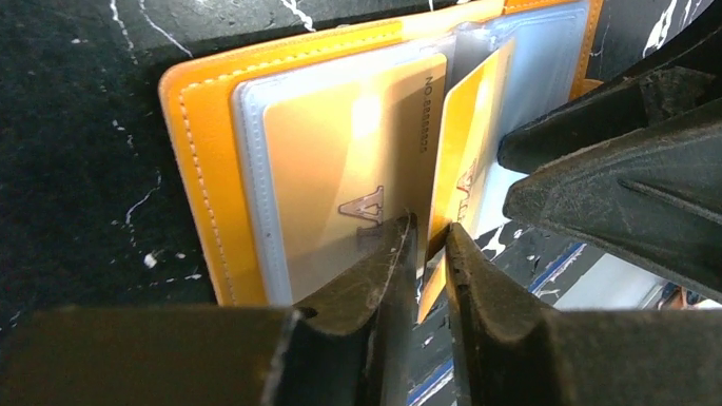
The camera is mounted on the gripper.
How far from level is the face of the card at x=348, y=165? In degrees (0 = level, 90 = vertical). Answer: 2 degrees
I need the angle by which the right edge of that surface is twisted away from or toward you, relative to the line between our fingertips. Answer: 41 degrees away
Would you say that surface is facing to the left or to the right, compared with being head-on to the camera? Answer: right
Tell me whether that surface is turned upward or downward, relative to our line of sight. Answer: down
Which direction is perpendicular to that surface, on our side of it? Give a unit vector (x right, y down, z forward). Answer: x=0.55, y=0.50, z=-0.67
